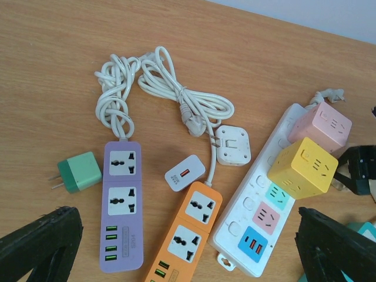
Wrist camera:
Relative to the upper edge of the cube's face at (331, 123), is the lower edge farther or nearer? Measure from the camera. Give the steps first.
Normal (right, down, forward): [0.24, -0.40, -0.88]
Result: Nearer.

